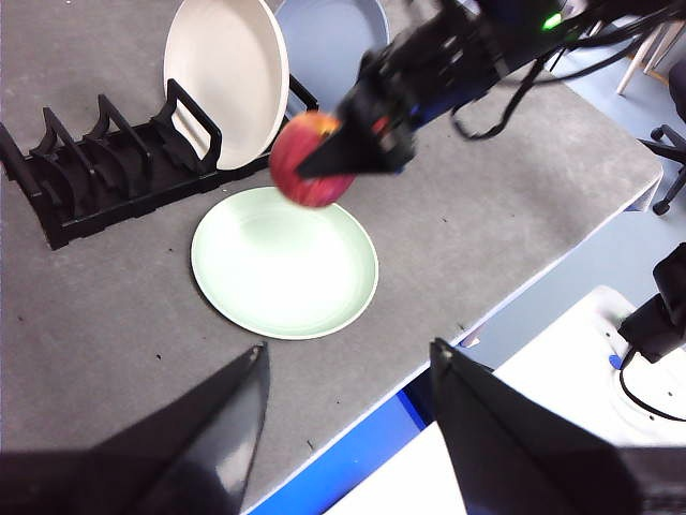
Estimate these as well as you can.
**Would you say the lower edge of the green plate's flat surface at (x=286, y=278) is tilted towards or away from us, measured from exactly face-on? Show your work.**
Normal (right, down, forward): [0.21, -0.57, -0.80]
Result: towards us

